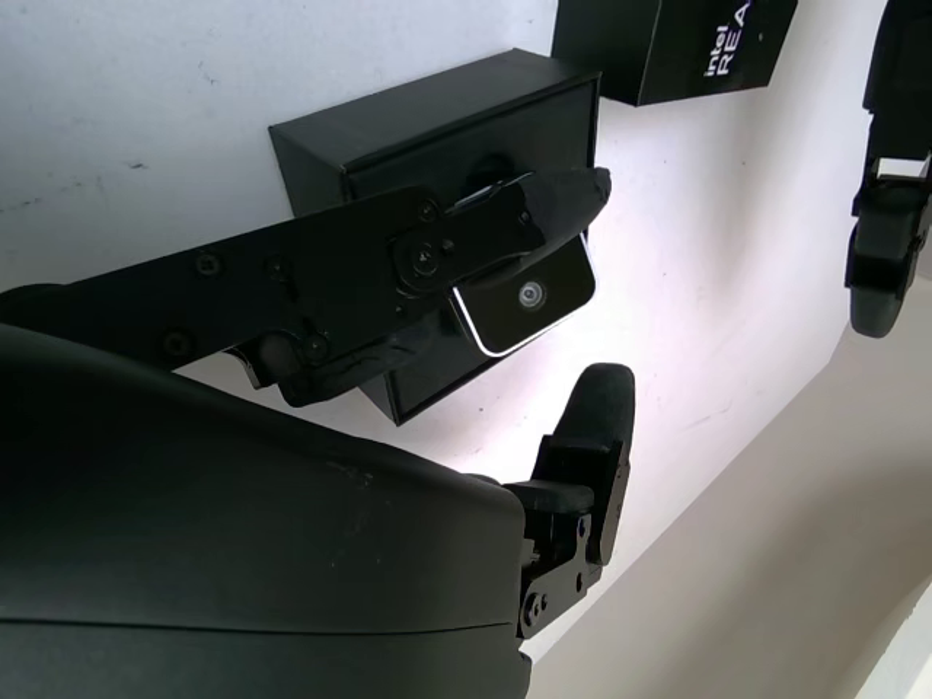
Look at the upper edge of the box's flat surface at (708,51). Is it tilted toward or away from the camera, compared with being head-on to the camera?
Toward the camera
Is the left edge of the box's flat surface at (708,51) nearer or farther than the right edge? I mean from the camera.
Nearer
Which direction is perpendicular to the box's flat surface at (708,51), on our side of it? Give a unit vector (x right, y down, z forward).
(0.62, 0.51, -0.60)
